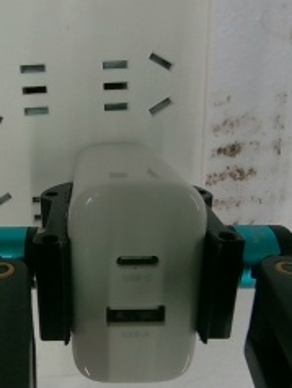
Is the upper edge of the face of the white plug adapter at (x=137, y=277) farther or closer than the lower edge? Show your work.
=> Normal (right, down, forward): (0.23, 0.27, -0.93)
Result: closer
